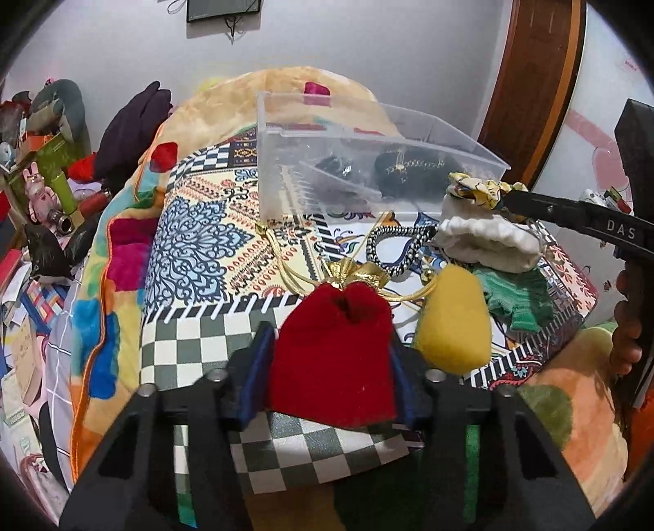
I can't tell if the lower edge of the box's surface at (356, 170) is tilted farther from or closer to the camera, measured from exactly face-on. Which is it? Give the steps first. Normal (right, down, forward): [0.25, 0.79, -0.56]
Result: farther
